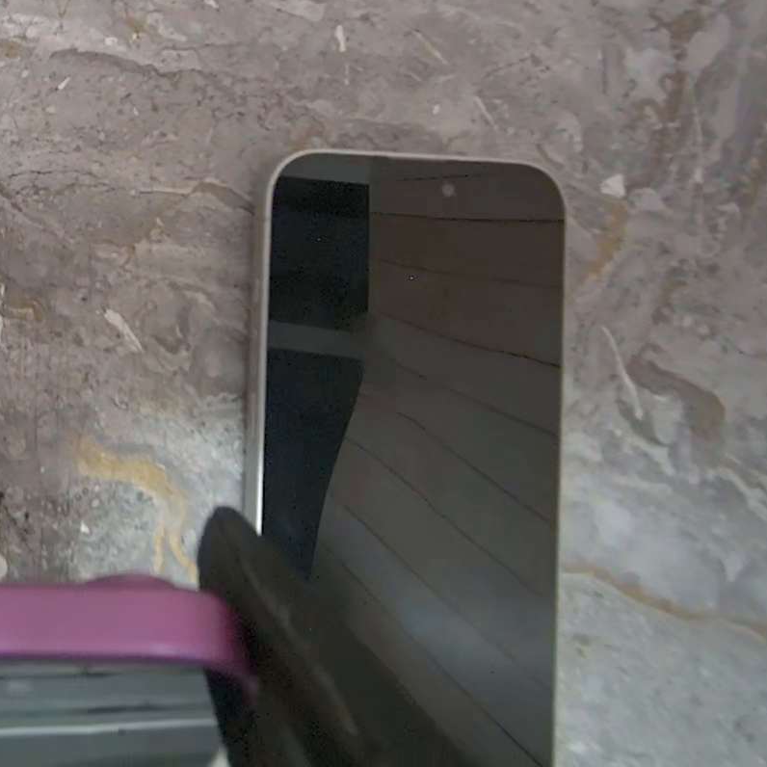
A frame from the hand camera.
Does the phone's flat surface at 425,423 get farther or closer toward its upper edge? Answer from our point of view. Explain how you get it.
Normal (right, down, forward): x=0.51, y=0.21, z=-0.84
Result: Closer.
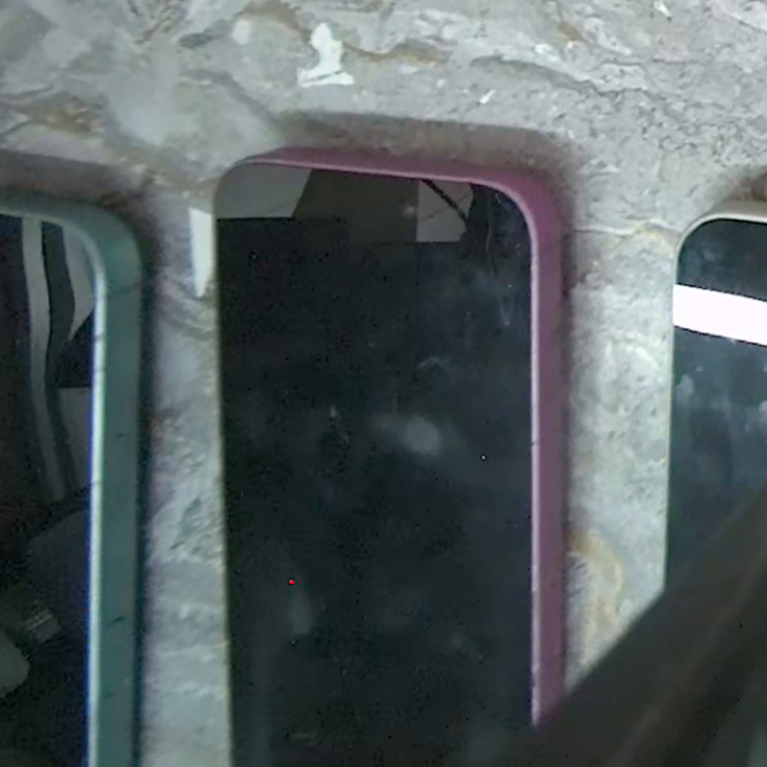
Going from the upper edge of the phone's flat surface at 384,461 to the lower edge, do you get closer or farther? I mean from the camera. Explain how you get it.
Normal (right, down, forward): x=-0.66, y=0.40, z=-0.64
Result: Farther.
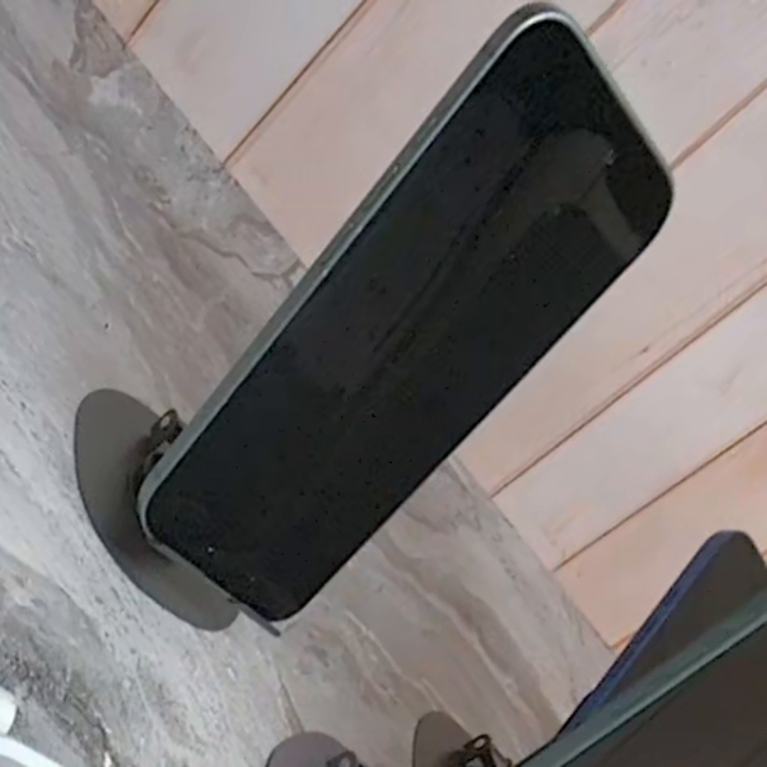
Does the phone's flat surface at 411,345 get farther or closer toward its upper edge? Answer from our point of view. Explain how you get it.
Normal (right, down, forward): x=0.33, y=0.45, z=-0.83
Result: Closer.
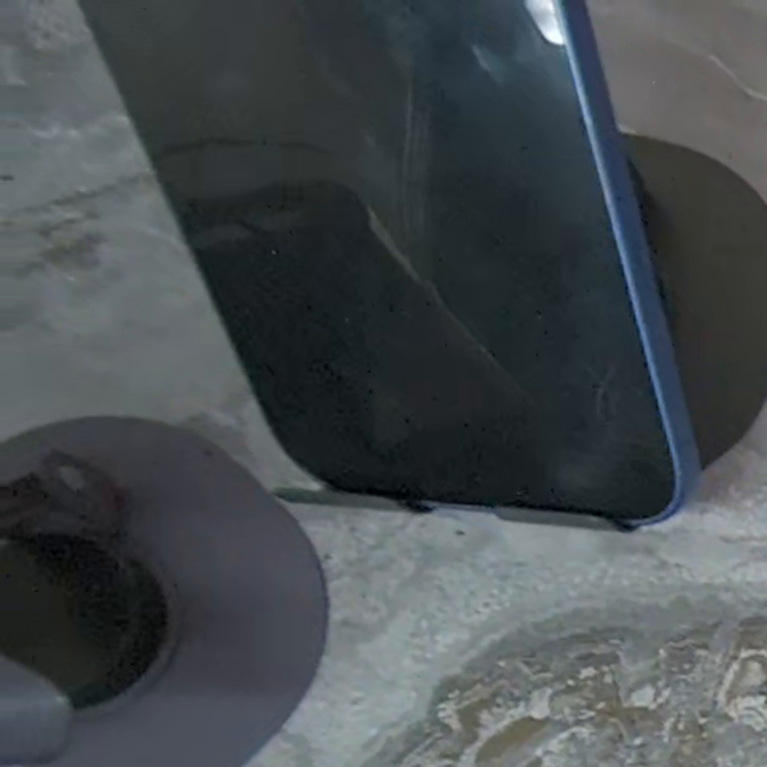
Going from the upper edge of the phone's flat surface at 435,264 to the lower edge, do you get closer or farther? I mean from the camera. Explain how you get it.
Normal (right, down, forward): x=-0.57, y=0.26, z=-0.78
Result: Farther.
